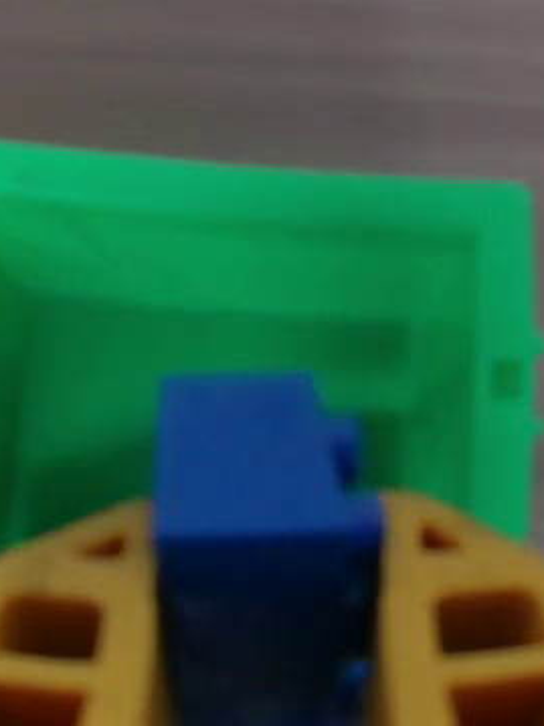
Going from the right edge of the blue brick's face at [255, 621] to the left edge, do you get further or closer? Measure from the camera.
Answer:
closer
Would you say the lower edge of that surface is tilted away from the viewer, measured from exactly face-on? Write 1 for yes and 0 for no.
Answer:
1
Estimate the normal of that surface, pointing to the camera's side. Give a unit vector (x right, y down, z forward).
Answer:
x=0.12, y=0.52, z=-0.85
